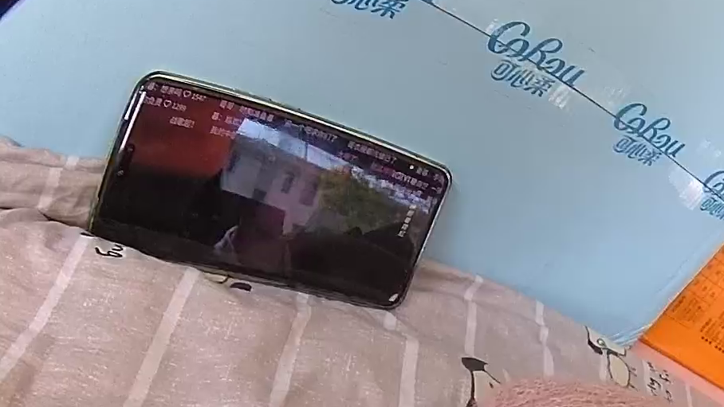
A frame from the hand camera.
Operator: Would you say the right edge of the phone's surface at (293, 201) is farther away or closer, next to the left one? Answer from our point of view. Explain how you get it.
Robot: Normal (right, down, forward): (0.34, 0.05, -0.94)
Result: farther away
